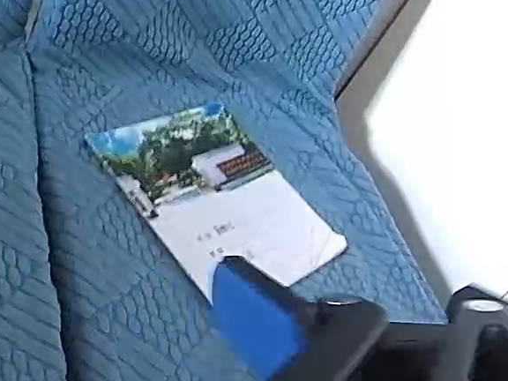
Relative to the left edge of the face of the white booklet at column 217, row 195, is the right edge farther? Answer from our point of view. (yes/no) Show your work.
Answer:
Normal (right, down, forward): x=0.46, y=-0.64, z=-0.62
Result: yes
